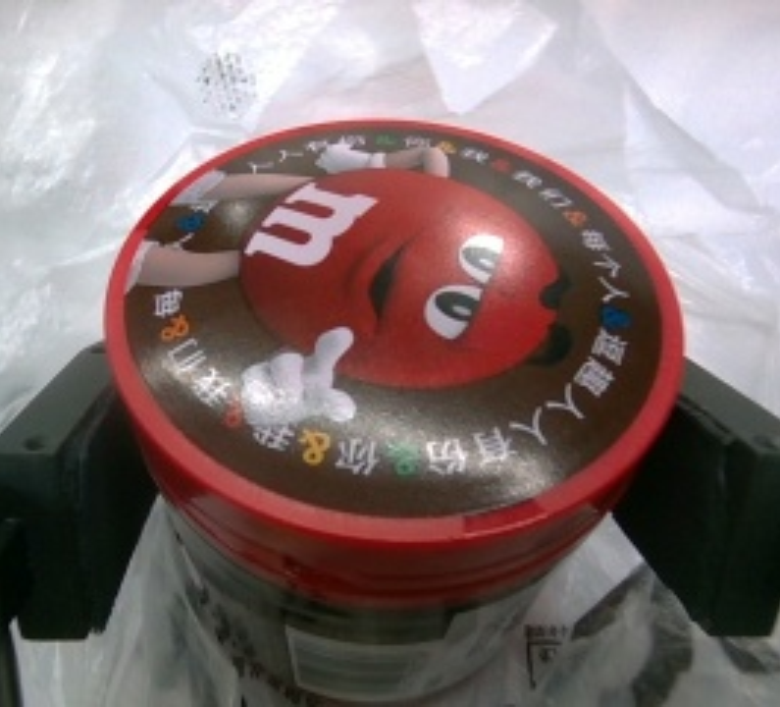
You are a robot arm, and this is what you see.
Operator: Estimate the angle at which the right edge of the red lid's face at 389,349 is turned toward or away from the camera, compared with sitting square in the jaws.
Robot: 1° away from the camera
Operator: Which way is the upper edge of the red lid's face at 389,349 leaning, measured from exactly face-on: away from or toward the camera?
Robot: away from the camera
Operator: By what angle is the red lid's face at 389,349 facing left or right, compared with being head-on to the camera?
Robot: 6° right
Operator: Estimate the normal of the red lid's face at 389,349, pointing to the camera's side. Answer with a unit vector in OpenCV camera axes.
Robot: x=0.09, y=-0.60, z=-0.79
